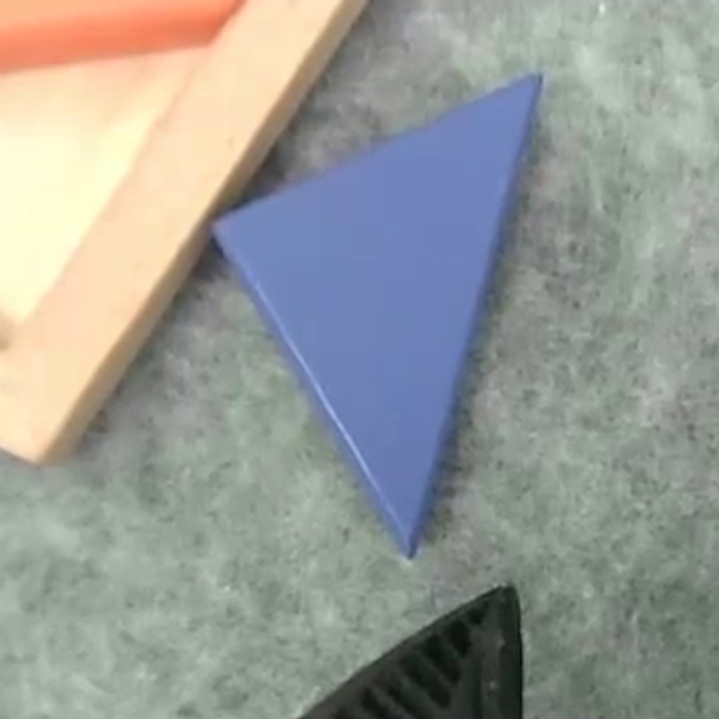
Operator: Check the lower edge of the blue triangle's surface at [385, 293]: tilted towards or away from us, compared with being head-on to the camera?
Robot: Towards
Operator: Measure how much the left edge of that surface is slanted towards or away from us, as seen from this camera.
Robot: 3° towards
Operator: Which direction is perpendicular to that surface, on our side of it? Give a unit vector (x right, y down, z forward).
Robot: x=0.02, y=-0.10, z=-0.99
